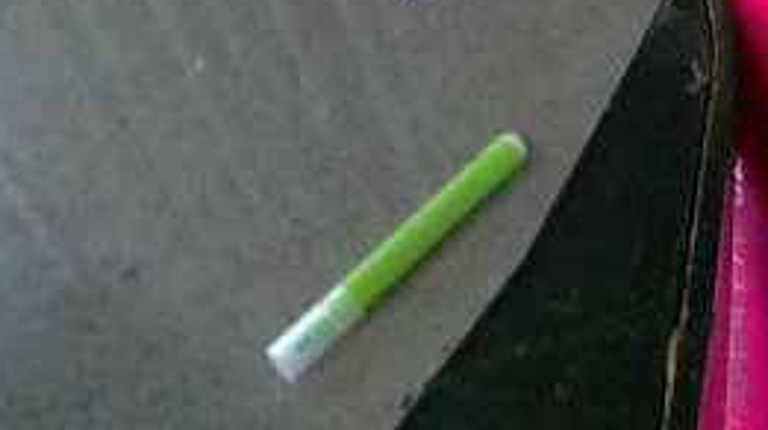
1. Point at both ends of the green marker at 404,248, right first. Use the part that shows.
521,139 and 275,369
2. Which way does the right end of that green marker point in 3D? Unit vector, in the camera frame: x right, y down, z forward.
x=0.74, y=-0.64, z=0.20
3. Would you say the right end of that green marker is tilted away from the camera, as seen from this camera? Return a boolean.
true
